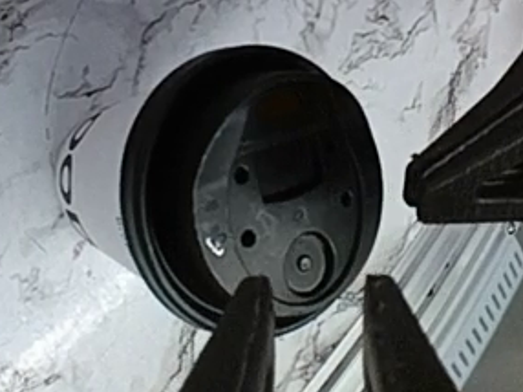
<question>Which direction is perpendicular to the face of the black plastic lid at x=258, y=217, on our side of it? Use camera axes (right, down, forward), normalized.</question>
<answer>[0.62, 0.07, -0.78]</answer>
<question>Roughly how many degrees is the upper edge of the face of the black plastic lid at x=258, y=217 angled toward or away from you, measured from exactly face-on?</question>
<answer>7 degrees toward</answer>
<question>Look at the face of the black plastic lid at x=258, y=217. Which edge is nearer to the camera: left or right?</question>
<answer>left</answer>
